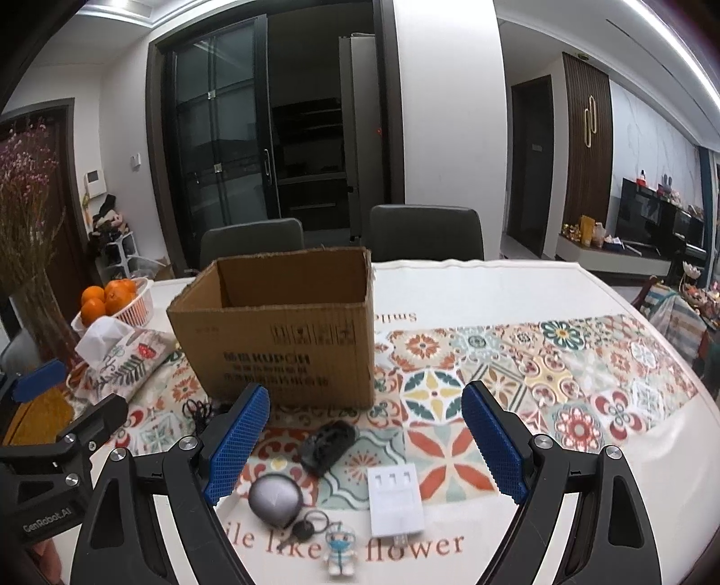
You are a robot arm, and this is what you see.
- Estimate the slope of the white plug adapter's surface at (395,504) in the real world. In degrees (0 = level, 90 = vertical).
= 1 deg
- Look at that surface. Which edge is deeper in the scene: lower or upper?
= upper
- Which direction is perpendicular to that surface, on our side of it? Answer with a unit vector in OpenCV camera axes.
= x=-0.08, y=-0.88, z=-0.46
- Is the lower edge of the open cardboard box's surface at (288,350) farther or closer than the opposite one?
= farther
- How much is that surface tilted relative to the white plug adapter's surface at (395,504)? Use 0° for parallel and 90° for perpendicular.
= 88 deg
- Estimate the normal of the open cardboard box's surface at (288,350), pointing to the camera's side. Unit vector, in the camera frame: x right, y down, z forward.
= x=-0.04, y=0.50, z=-0.86
